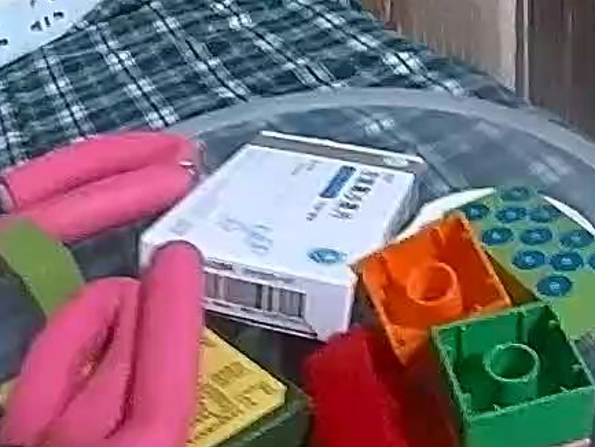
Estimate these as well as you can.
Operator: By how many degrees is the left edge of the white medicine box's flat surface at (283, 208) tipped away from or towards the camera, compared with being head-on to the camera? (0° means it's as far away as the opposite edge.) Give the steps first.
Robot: Normal (right, down, forward): x=0.05, y=-0.90, z=-0.44
Result: towards by 6 deg
